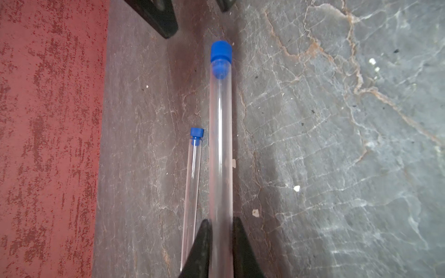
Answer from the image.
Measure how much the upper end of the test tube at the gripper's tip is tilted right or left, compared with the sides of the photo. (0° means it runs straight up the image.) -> Left by 1 deg
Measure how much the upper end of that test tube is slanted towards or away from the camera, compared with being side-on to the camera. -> Away from the camera by 11 deg
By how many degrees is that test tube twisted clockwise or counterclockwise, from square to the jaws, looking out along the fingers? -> Counterclockwise by 1 deg
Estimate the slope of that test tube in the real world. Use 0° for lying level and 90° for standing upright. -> 4 deg
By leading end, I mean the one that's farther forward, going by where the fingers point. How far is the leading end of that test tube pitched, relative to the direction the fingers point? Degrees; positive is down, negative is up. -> -51
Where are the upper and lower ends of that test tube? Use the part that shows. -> (219, 40) and (221, 277)
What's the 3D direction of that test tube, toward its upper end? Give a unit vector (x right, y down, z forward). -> (-0.01, -0.98, 0.21)
